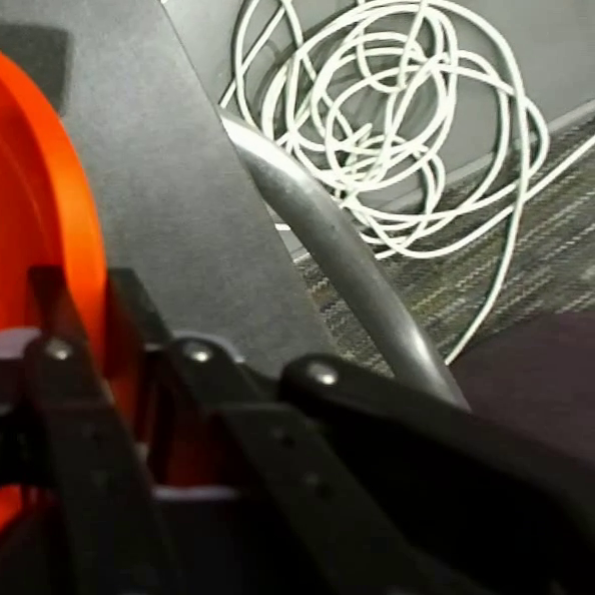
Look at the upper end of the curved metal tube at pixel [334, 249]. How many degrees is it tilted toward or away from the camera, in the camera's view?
Toward by 42°
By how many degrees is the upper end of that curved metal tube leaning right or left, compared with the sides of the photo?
Left by 36°
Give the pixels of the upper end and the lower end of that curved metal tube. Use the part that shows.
[228, 106] and [454, 412]
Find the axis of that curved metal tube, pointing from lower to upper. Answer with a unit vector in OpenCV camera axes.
(-0.44, -0.62, -0.65)
